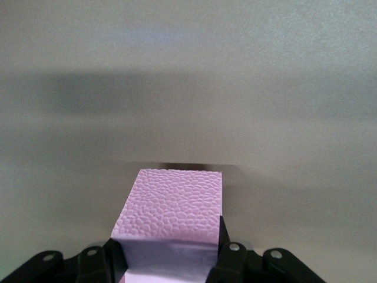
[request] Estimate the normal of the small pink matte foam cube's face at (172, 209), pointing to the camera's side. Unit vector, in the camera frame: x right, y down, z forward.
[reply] [-0.02, -0.84, -0.54]
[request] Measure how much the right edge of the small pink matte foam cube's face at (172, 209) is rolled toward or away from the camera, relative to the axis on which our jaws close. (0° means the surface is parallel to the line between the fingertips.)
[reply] Toward by 1°.
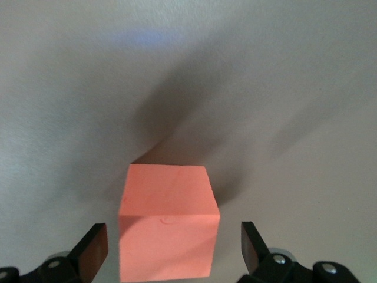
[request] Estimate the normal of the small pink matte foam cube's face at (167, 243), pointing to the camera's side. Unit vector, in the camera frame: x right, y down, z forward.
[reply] [0.12, 0.41, -0.91]
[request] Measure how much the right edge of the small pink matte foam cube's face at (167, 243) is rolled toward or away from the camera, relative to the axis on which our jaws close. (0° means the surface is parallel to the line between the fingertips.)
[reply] Away by 7°.
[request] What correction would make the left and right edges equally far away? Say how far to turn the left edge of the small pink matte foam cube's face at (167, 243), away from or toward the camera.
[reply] Turn it away from the camera by 5°.
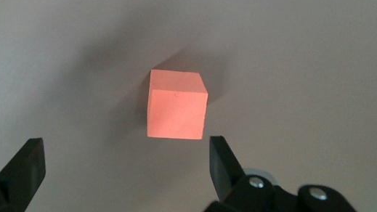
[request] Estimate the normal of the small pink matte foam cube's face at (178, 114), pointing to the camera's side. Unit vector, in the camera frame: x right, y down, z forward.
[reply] [0.13, 0.49, -0.86]
